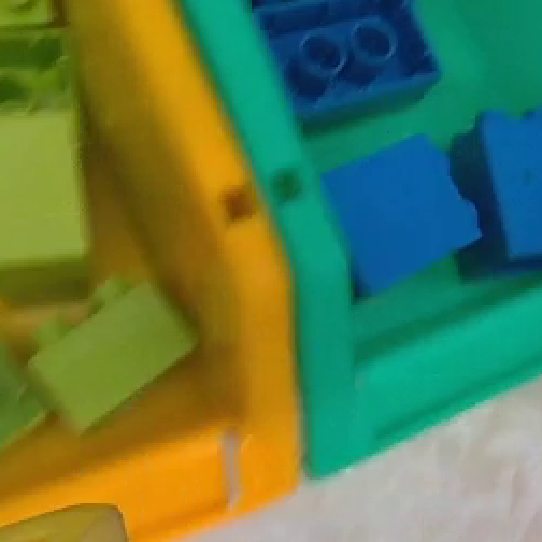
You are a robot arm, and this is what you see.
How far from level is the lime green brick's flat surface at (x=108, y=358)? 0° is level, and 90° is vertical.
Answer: 2°.
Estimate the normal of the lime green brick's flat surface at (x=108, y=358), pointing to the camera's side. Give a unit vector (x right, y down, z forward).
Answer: [0.21, -0.20, -0.96]
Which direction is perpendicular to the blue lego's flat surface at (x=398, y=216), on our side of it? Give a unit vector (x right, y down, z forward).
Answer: [0.22, -0.23, -0.95]
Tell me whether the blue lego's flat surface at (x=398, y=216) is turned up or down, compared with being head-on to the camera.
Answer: Up.
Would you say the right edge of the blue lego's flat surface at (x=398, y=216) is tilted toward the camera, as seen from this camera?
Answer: No.
